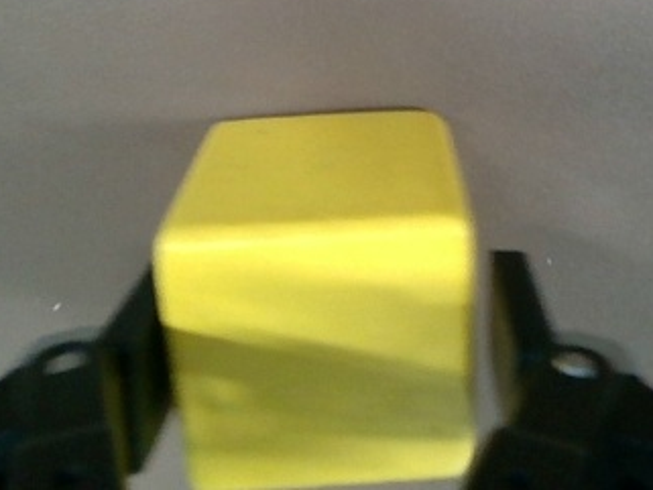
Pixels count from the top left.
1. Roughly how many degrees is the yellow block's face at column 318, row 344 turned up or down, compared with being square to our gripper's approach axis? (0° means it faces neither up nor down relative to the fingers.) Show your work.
Normal (right, down, forward): x=-0.06, y=0.46, z=-0.89
Fingers: x=0.08, y=-0.40, z=0.91
Result: down by 4°
